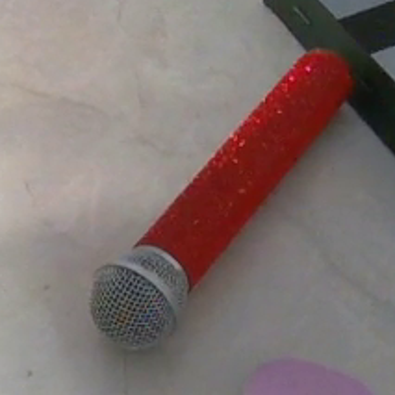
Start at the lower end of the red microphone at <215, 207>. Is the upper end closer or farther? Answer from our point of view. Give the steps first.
Ends: upper <341, 57>; lower <107, 336>
Axis, lower to upper (right, down, forward): (0.49, -0.57, 0.66)
Result: farther
